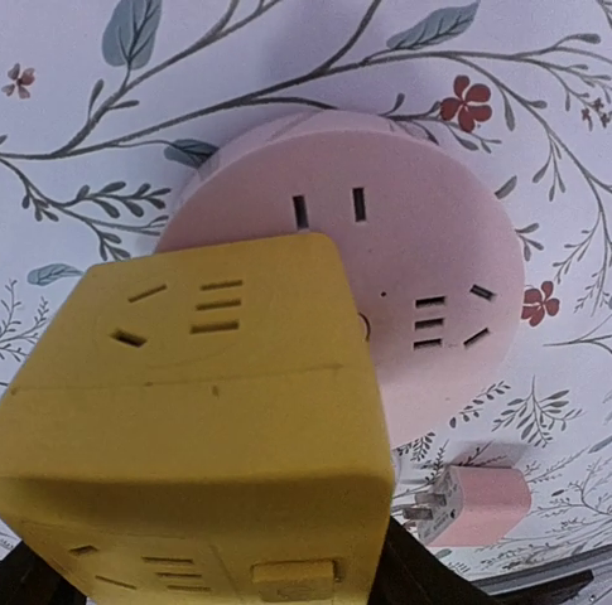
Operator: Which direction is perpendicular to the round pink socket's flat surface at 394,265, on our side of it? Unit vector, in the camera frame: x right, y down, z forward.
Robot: x=0.08, y=0.51, z=-0.86
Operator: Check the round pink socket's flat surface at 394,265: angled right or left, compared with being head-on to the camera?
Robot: Right
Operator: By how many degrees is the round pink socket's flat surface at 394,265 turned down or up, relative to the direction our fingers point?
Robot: Down by 6°
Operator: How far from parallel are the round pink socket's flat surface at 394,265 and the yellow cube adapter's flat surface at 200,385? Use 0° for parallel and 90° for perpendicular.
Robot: 85°
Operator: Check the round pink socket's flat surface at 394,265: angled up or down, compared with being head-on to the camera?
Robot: Down
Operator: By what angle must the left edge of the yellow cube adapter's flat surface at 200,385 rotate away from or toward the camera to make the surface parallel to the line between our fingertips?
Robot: Turn it toward the camera by 10°
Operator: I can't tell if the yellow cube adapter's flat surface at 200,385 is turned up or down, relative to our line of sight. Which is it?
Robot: Up
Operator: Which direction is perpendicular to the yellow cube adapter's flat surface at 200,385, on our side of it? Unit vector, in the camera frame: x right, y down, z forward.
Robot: x=-0.07, y=-0.81, z=-0.58
